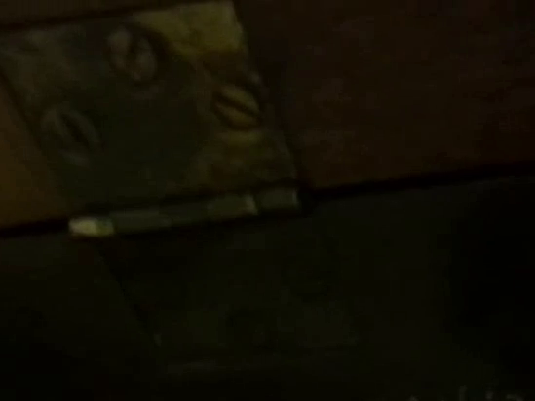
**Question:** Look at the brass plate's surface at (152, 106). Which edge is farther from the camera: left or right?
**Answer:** Left.

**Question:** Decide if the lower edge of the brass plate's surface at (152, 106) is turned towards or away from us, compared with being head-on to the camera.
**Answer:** Away.

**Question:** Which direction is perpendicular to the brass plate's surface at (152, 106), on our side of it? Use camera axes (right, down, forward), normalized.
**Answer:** x=-0.38, y=0.36, z=-0.85

